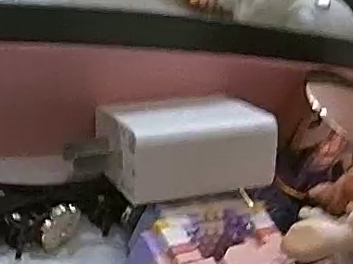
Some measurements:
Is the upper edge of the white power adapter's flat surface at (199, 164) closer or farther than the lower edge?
Closer.
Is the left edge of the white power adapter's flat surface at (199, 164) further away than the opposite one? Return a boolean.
False
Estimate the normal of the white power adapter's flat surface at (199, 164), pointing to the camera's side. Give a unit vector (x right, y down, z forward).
x=0.44, y=0.27, z=-0.86
